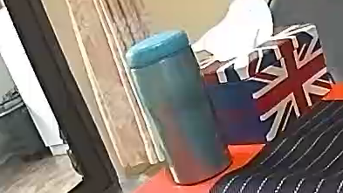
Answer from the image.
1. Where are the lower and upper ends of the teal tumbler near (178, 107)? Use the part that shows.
(207, 179) and (149, 36)
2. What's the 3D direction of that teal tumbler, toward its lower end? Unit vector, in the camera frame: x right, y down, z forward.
(0.38, 0.90, 0.23)
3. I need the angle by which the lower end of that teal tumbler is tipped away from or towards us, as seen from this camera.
15° away from us
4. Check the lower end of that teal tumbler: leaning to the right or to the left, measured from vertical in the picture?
to the right
